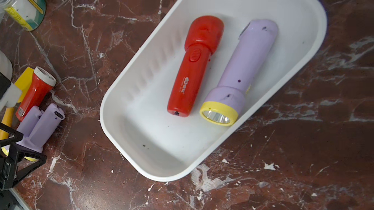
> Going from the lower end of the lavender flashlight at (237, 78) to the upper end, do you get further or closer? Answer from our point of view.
further
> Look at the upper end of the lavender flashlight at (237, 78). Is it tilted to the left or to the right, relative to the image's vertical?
to the right
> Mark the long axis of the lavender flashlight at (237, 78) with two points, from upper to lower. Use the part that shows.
(267, 19) and (213, 123)
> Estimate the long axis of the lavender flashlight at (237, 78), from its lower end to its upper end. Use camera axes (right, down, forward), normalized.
x=0.40, y=-0.82, z=0.40
